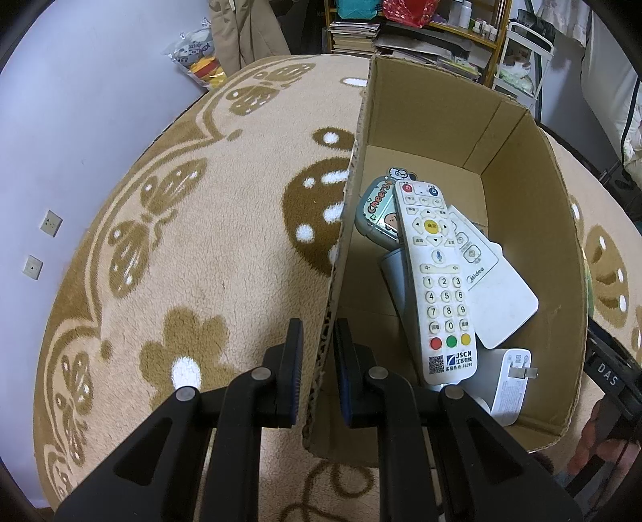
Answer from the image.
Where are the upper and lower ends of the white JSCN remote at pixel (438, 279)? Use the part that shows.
(412, 177) and (449, 384)
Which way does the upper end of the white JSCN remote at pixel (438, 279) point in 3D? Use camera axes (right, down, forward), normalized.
[-0.02, -0.92, 0.40]
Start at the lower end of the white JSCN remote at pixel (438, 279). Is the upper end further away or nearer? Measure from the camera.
further away
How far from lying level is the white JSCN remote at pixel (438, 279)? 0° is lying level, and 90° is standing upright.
1°
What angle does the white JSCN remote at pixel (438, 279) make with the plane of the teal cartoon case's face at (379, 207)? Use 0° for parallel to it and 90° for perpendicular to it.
9°
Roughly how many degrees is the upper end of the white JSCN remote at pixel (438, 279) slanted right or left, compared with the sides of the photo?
10° left
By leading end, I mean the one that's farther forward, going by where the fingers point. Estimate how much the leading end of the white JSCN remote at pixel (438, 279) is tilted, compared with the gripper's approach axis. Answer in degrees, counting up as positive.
52
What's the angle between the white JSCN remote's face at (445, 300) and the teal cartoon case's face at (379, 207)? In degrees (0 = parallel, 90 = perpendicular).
13°
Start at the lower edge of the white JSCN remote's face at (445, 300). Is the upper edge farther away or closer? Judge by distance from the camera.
farther away
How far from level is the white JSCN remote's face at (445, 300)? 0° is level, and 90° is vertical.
9°
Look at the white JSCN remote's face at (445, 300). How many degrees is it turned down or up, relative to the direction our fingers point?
38° up
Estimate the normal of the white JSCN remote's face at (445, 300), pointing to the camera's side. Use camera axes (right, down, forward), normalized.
[0.04, -0.40, -0.92]
